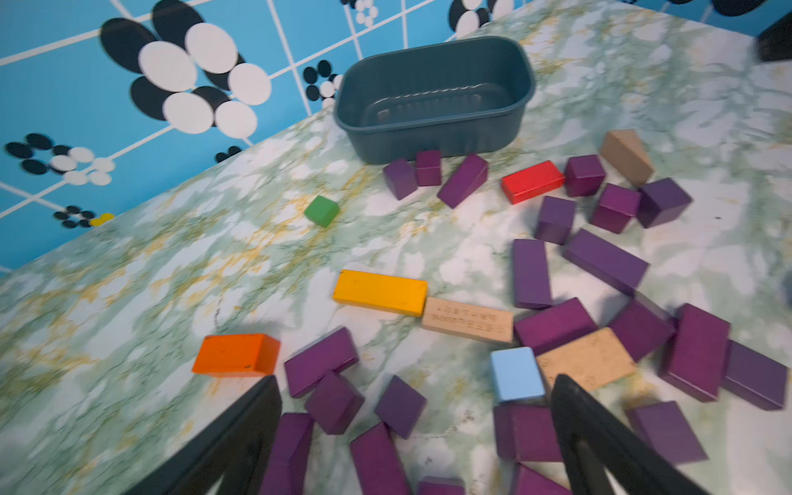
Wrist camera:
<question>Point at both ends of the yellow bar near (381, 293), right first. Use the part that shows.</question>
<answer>(426, 300) and (335, 285)</answer>
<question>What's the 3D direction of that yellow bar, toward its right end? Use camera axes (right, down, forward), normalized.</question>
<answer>[0.95, 0.11, -0.29]</answer>
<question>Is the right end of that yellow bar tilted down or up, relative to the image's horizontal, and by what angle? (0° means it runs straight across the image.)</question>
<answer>9 deg down.</answer>
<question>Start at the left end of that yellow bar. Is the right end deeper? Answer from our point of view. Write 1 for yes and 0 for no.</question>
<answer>0</answer>
